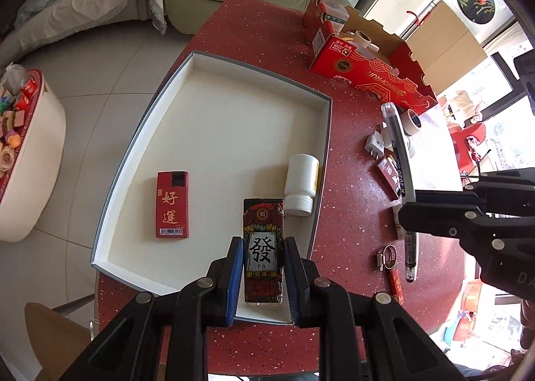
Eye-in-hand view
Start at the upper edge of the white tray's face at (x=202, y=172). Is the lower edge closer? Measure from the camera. yes
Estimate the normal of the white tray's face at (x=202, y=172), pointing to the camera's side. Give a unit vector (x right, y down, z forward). (0.26, -0.25, -0.93)
